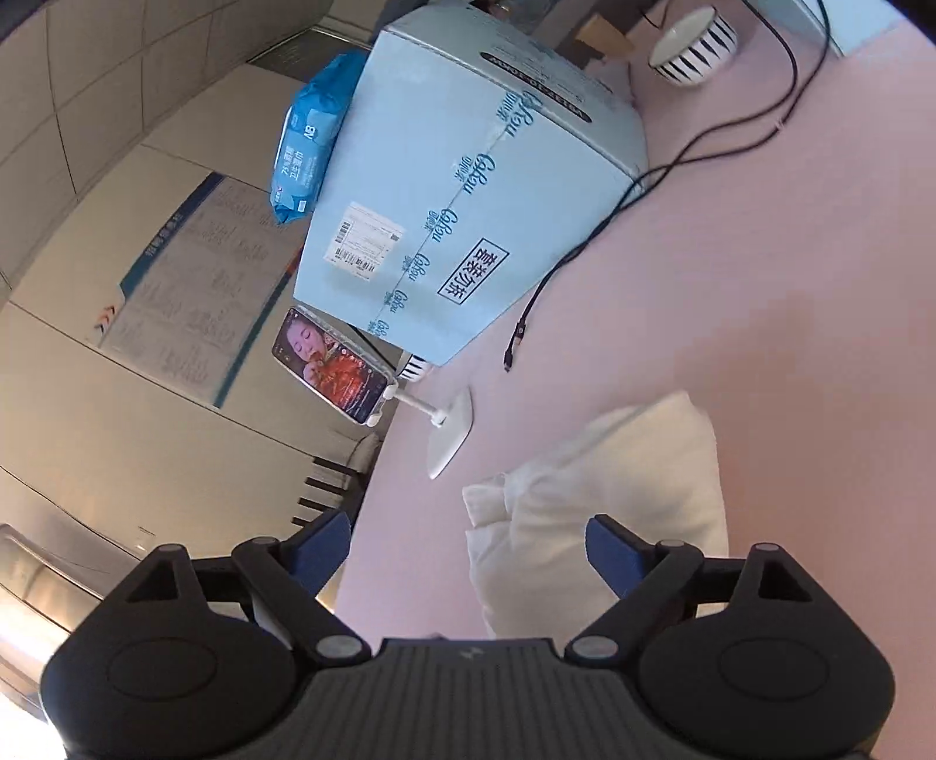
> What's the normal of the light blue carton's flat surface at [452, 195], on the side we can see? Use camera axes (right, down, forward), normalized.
[-0.24, 0.85, -0.47]
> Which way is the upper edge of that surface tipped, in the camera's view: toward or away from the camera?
Toward.
